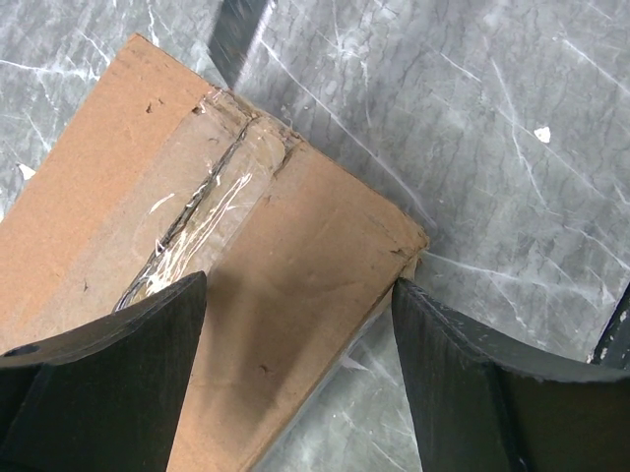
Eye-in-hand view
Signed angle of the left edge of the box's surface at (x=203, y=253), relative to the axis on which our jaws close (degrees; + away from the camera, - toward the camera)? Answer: 12
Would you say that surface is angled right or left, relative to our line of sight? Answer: Left
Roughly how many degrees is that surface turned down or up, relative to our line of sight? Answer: 4° up
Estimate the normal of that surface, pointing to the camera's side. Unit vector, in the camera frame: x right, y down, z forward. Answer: x=-0.21, y=-0.11, z=-0.97
